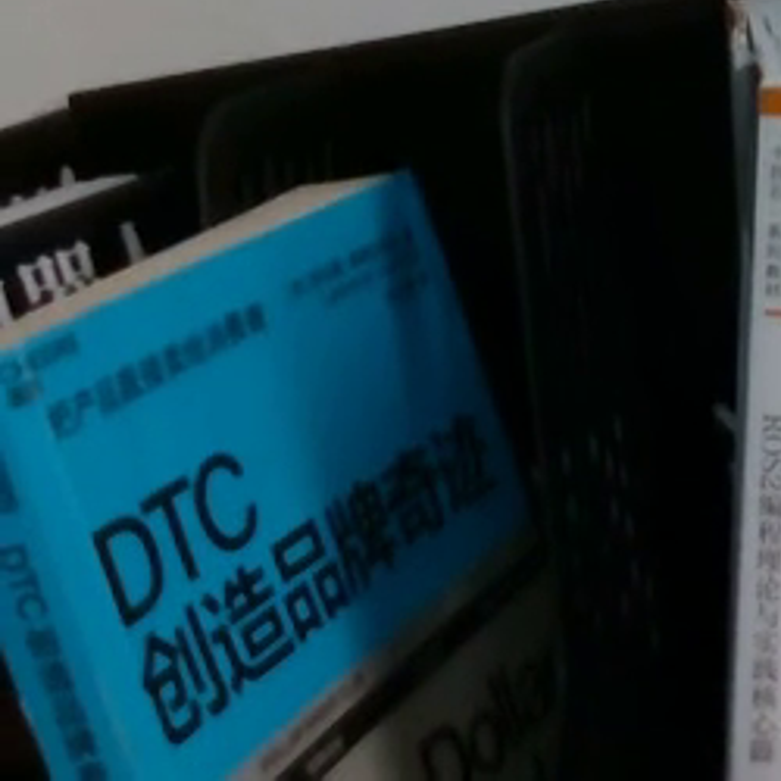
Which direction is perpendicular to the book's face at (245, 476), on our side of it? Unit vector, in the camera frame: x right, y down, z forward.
[0.82, -0.18, -0.54]

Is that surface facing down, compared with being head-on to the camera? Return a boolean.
False

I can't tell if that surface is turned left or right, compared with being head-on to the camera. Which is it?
Right.

